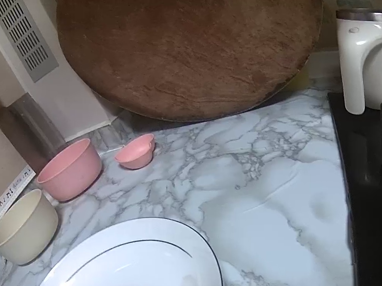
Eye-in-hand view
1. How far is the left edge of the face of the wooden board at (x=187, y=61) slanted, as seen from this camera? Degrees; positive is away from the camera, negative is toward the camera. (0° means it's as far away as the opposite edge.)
11
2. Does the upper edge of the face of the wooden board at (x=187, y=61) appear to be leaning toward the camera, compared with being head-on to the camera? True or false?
True.
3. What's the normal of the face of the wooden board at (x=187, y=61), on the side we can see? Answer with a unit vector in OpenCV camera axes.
(-0.17, 0.54, -0.82)
